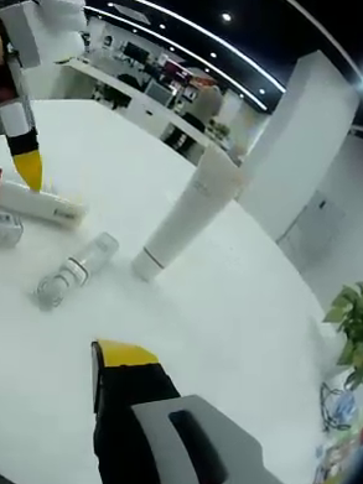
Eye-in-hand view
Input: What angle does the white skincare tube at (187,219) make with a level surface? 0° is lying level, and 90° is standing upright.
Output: 88 degrees
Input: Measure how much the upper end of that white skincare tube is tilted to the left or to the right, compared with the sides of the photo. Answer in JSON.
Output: {"direction": "right", "degrees": 39}
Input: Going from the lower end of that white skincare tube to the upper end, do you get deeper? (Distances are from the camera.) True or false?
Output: false
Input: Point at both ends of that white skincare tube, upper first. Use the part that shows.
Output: (231,159) and (138,275)
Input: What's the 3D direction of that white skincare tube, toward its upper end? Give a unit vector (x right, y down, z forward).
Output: (0.63, -0.67, -0.38)
